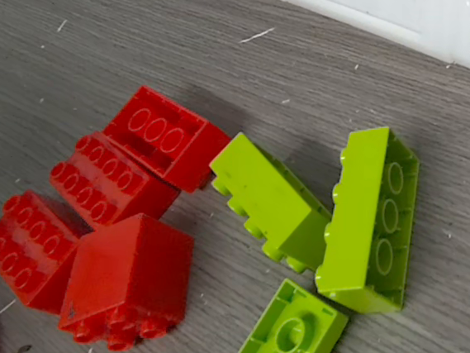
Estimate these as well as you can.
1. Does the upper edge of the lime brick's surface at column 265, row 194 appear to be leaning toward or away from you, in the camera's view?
Away from me
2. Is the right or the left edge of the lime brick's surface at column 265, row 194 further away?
The left edge
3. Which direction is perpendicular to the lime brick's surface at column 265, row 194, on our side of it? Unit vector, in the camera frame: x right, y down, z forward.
x=-0.65, y=-0.41, z=-0.64
